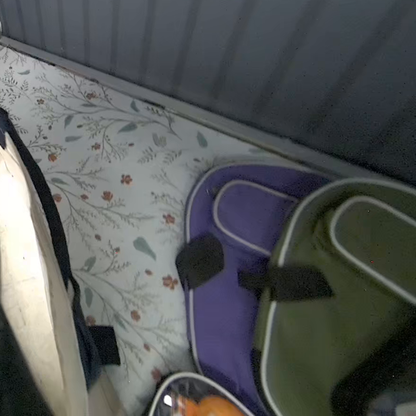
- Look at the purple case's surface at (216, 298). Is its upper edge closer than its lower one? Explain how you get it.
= Normal (right, down, forward): x=-0.02, y=-0.46, z=-0.89
Result: nope
